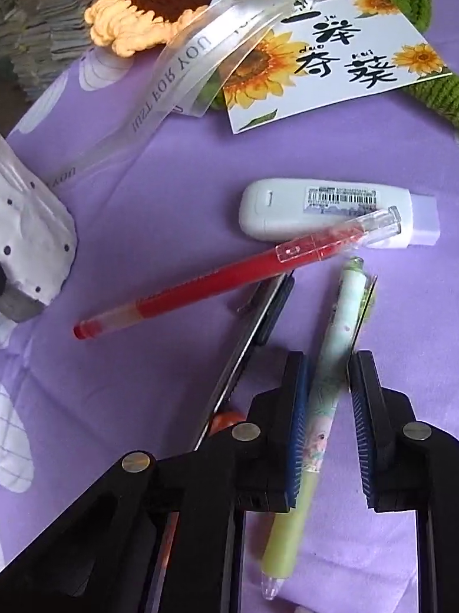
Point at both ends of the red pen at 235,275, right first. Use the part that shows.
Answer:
400,218 and 74,336
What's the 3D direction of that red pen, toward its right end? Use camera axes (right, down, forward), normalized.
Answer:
(0.89, -0.30, -0.33)
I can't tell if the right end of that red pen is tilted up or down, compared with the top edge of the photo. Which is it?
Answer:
up
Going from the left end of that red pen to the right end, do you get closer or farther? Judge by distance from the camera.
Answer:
closer
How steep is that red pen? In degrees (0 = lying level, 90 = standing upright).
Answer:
8 degrees
